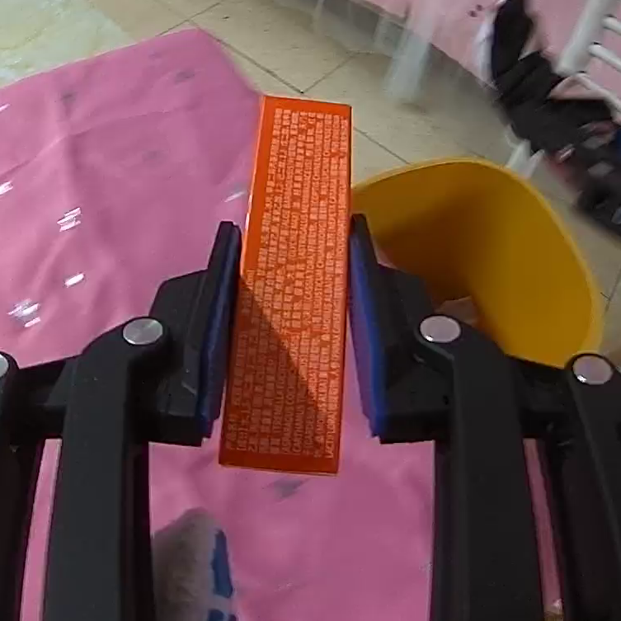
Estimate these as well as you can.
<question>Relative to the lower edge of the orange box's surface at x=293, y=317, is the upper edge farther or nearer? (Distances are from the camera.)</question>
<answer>farther</answer>
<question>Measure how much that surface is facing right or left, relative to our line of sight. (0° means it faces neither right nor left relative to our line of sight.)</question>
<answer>0°</answer>
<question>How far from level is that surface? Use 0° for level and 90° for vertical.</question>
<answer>8°</answer>
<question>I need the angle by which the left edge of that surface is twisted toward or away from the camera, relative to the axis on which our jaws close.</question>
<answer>1° away from the camera</answer>
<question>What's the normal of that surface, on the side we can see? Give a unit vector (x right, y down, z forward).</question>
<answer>x=0.04, y=-0.28, z=-0.96</answer>
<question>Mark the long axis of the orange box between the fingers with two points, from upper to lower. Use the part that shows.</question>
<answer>x=308, y=99 and x=278, y=472</answer>
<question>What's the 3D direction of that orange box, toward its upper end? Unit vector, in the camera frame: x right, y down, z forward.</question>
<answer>x=0.06, y=-0.96, z=0.27</answer>
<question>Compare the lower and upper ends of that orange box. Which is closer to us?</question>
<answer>the lower end</answer>
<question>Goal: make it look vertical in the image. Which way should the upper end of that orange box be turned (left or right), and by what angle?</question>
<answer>turn it 5° left</answer>
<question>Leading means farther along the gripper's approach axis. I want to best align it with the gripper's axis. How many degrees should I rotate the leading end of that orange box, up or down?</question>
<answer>turn it 36° down</answer>
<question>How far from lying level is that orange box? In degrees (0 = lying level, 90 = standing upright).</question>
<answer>7°</answer>
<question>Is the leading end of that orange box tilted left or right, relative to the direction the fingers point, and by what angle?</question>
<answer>6° right</answer>
